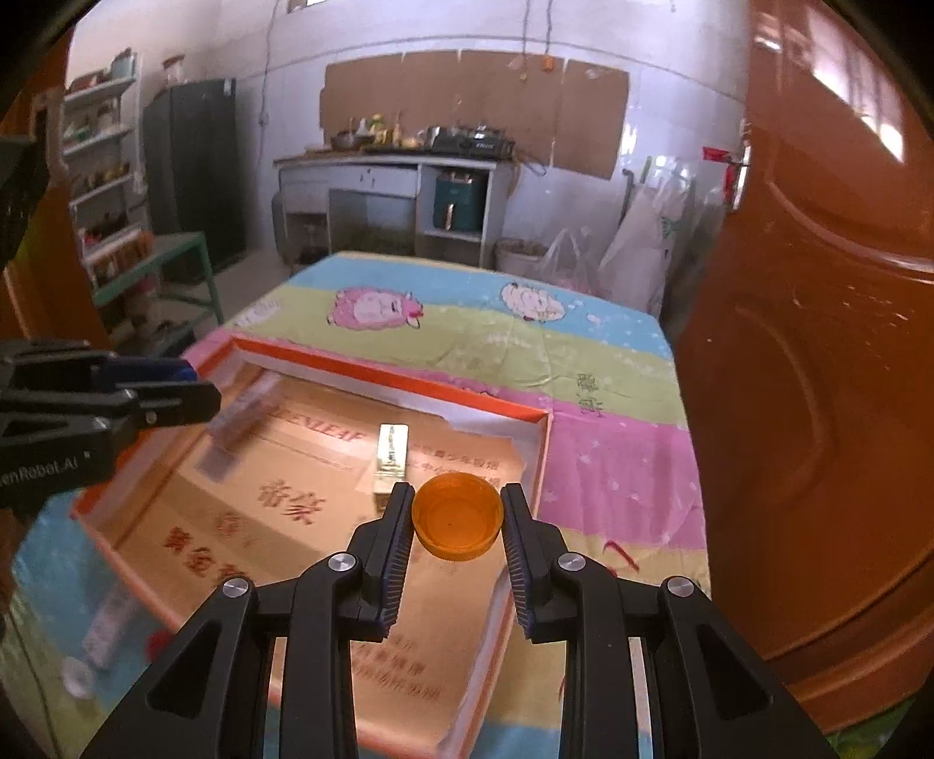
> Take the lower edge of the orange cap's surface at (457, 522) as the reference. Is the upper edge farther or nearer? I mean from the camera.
Farther
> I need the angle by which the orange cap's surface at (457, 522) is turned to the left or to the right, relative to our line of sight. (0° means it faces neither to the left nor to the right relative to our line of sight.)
To the left by 5°
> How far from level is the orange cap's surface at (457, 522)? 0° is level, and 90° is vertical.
16°
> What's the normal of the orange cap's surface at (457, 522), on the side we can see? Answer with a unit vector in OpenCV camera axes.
x=-0.06, y=-0.62, z=-0.78
